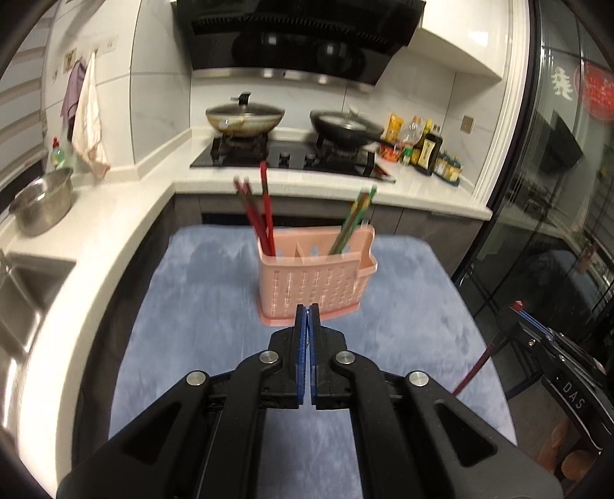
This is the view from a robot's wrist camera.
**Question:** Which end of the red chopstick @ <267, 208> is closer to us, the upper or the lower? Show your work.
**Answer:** Ends: upper <262, 161>; lower <273, 255>
Axis, lower to upper (right, down, forward): x=-0.03, y=-0.83, z=-0.56
Result: upper

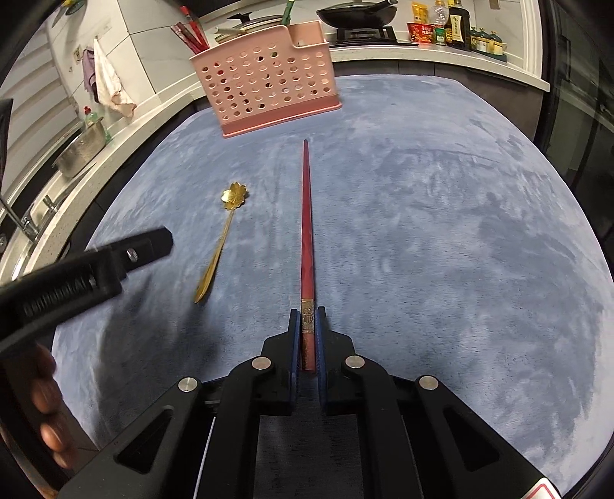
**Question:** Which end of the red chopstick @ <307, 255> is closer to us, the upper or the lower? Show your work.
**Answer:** Ends: upper <306, 139>; lower <308, 371>
Axis, lower to upper (right, down, forward): x=-0.01, y=-0.75, z=0.66
Result: lower

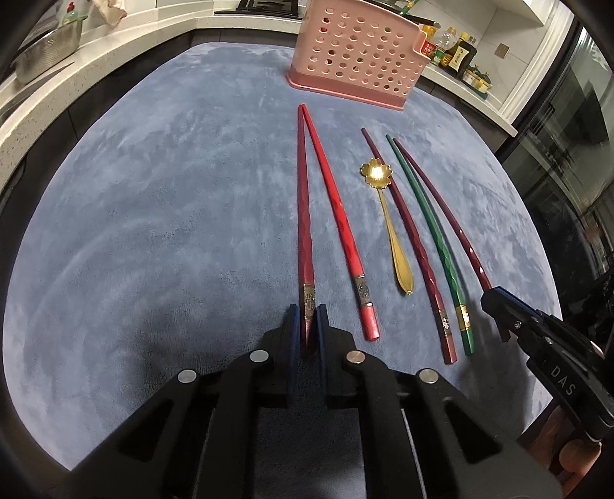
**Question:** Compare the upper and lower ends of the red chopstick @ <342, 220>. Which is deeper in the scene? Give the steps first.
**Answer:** Ends: lower <374, 340>; upper <302, 103>
Axis, upper to lower (right, down, forward): x=0.18, y=0.88, z=-0.44
Result: upper

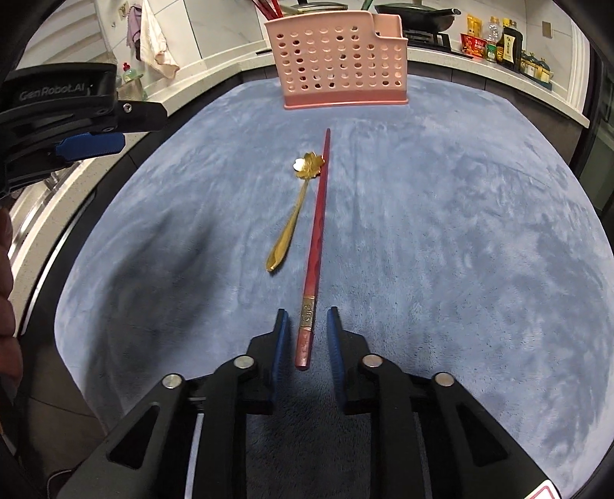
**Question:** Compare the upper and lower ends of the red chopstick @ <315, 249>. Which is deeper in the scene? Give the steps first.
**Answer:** Ends: lower <301, 370>; upper <328, 128>
Axis, upper to lower (right, down, forward): x=-0.11, y=0.81, z=-0.57
Result: upper

